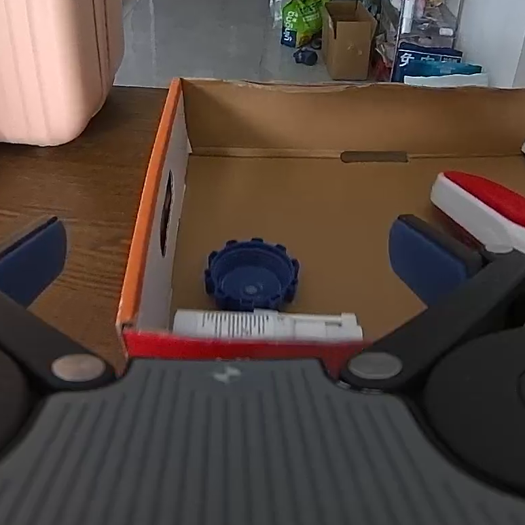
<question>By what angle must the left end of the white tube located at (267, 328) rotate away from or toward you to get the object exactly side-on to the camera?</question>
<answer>turn it 3° away from me</answer>
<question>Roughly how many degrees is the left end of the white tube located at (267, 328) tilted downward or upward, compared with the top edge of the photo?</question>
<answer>0°</answer>
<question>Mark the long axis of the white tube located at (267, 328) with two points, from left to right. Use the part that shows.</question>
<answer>(172, 325) and (363, 326)</answer>
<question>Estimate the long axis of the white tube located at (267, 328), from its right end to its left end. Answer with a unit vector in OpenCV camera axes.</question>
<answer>[-1.00, -0.02, -0.03]</answer>
